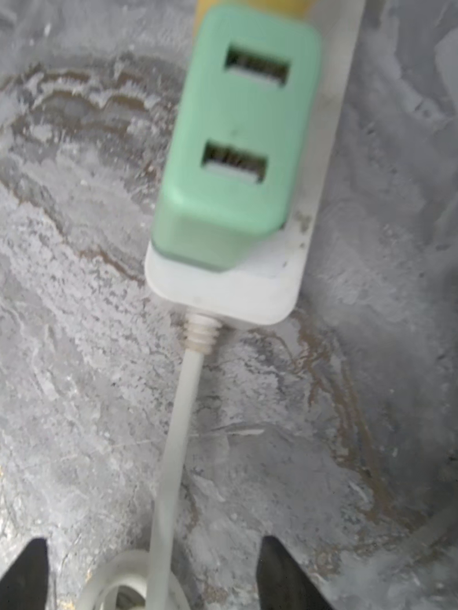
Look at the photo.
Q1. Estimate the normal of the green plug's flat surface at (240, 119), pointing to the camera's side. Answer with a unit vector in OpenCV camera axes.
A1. [0.19, -0.03, -0.98]

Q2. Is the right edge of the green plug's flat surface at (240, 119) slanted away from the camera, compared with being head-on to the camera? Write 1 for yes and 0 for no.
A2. 1

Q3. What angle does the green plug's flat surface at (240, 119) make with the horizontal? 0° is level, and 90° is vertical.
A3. 3 deg

